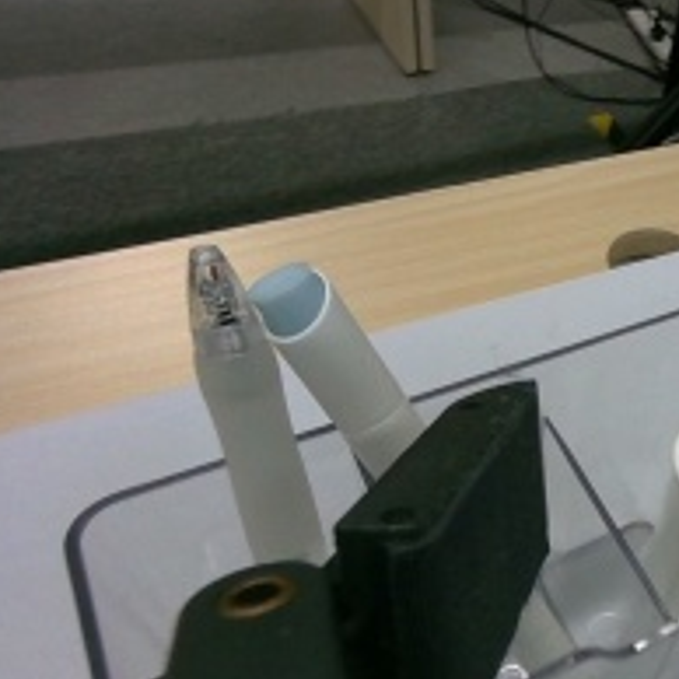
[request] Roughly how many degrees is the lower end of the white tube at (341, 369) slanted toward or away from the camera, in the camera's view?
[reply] away by 22°
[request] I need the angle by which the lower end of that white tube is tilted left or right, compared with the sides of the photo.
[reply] right by 35°
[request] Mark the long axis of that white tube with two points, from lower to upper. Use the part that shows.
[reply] (405, 460) and (273, 271)
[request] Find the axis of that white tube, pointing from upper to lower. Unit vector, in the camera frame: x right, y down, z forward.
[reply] (0.49, 0.80, 0.34)
